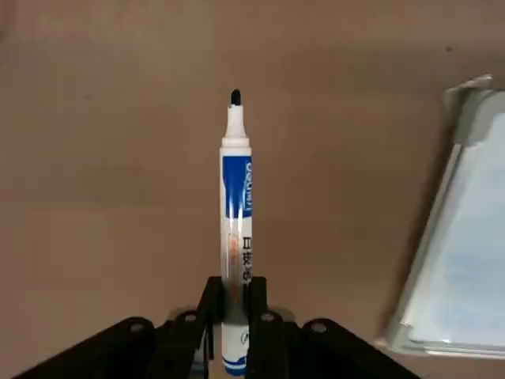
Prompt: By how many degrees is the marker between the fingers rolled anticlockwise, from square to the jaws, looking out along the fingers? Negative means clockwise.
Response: -1

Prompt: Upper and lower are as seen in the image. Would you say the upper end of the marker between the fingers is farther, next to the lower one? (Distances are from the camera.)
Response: No.

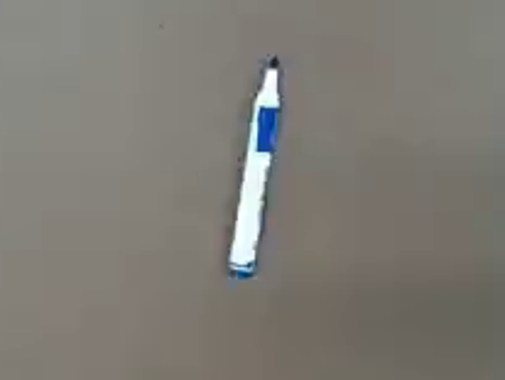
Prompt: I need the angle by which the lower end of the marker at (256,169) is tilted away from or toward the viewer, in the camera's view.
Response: Away by 4 degrees.

